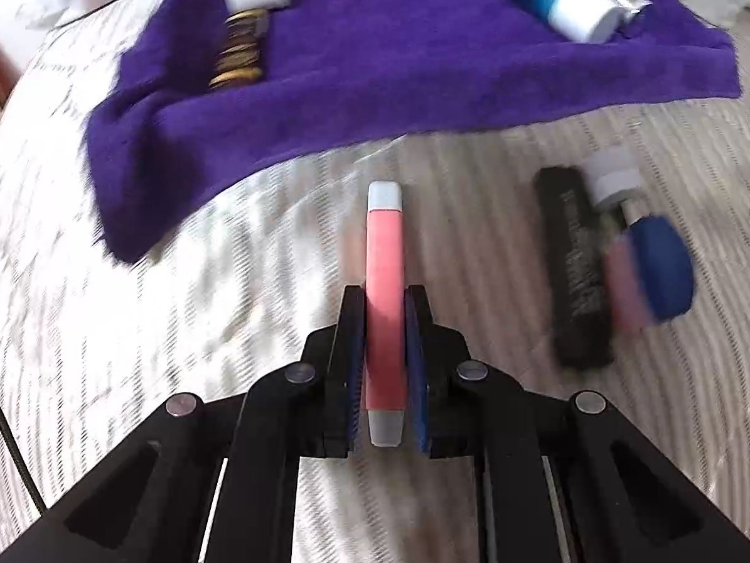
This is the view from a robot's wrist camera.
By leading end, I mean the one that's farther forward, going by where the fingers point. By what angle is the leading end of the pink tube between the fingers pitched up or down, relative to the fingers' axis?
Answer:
Up by 47°
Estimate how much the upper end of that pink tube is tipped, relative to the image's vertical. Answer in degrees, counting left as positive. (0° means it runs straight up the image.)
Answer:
1
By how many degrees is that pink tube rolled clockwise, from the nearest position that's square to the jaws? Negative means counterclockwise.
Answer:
-1
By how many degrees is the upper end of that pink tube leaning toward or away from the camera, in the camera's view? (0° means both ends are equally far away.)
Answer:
Away from the camera by 12°
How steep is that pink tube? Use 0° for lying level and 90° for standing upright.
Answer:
2°
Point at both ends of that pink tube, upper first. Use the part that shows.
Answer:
<383, 181> and <386, 447>
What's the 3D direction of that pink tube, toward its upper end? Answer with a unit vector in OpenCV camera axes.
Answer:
x=0.00, y=-0.96, z=0.27
